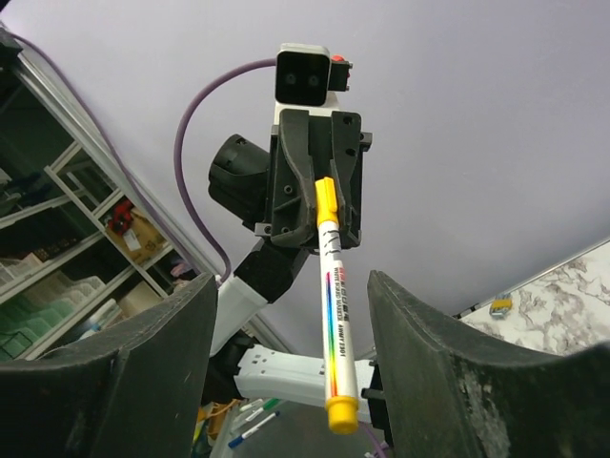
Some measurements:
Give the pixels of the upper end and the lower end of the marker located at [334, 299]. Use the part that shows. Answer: [324, 177] and [344, 433]
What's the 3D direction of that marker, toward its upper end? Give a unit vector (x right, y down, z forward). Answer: x=0.00, y=-0.61, z=0.79
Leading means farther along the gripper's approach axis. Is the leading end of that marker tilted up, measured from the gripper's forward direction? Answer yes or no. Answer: no
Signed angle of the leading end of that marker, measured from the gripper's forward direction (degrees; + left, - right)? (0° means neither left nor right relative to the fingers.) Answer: 0
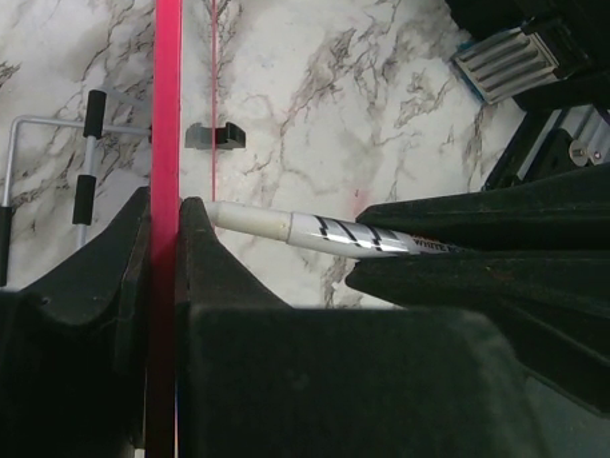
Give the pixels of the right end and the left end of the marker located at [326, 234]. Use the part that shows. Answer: [464, 255] and [204, 215]
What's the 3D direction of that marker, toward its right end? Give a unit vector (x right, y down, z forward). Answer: x=0.99, y=0.14, z=0.09
